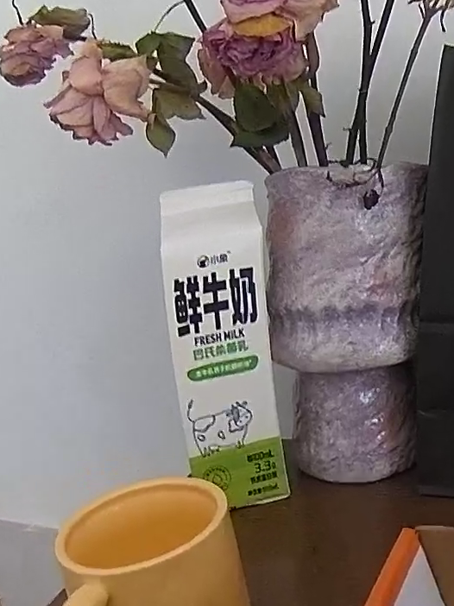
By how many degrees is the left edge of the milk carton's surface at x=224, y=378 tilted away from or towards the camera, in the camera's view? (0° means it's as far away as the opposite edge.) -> 6° towards the camera.
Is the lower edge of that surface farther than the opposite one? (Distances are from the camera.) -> Yes.
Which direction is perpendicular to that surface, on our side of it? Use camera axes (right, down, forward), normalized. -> [0.09, 0.10, -0.99]
